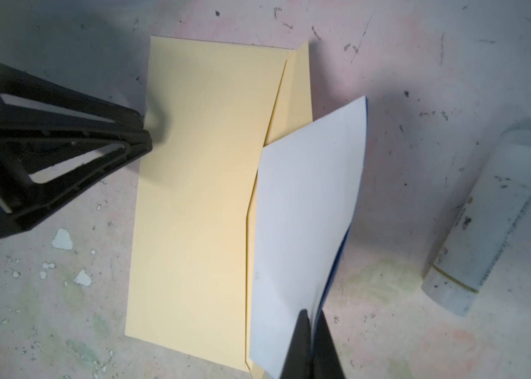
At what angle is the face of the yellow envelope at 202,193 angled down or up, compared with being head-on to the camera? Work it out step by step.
Normal (right, down, forward): (-0.34, 0.03, -0.94)
Result: 3° down
